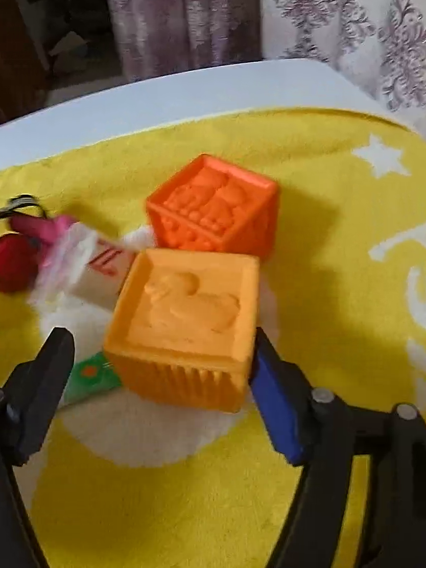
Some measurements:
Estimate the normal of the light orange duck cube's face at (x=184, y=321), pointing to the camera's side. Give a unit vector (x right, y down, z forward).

(-0.11, -0.56, -0.82)

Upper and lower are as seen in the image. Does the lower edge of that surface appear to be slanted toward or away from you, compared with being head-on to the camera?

Toward me

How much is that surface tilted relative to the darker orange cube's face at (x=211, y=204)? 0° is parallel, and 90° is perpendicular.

2 degrees

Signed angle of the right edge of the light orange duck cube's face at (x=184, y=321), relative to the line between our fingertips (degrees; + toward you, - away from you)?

15

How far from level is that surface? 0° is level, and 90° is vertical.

4 degrees

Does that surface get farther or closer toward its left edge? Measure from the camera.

Farther

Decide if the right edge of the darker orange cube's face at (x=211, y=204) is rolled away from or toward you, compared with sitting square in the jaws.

Toward me

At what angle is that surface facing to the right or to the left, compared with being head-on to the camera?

9 degrees to the left

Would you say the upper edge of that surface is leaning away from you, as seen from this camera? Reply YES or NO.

YES

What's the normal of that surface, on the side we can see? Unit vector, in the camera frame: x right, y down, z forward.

(-0.09, -0.53, -0.84)

